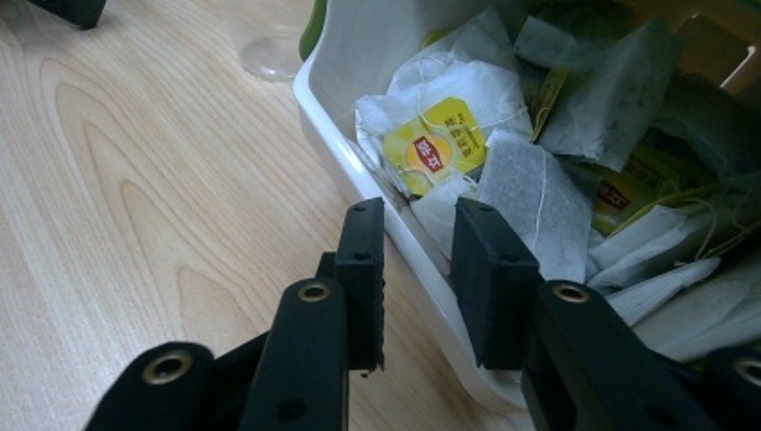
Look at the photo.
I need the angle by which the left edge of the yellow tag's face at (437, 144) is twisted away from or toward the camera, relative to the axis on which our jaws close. 9° away from the camera
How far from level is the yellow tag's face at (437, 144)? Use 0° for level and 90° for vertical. 35°
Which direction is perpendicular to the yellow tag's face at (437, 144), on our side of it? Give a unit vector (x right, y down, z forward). [-0.14, -0.02, -0.99]
